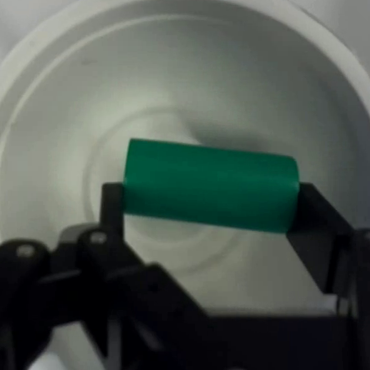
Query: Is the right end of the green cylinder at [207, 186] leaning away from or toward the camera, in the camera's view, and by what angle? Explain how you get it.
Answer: Ends: right [297, 199]; left [123, 174]
Axis, left to right (right, down, forward): (0.99, 0.14, 0.02)
Result: away by 4°
